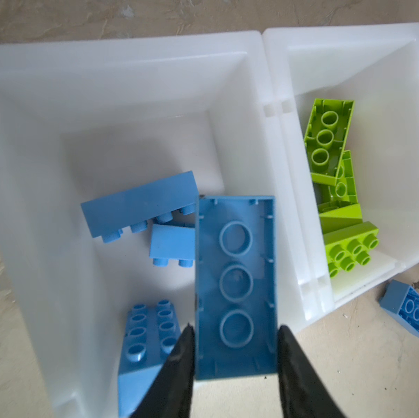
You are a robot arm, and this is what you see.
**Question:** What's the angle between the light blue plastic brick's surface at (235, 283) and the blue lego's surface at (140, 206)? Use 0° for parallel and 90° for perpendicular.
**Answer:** 14 degrees

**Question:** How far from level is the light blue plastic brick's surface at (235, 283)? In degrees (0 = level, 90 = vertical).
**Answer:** 14 degrees

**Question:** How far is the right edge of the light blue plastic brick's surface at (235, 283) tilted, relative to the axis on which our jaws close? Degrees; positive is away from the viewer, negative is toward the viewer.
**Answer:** 7

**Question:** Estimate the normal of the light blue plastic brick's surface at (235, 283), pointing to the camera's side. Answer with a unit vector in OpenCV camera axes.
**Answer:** (0.03, -0.06, -1.00)

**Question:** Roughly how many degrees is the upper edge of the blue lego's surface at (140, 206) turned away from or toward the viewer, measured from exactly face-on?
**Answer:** toward by 4 degrees

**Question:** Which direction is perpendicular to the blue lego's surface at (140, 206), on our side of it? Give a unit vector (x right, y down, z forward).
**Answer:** (0.23, 0.08, -0.97)

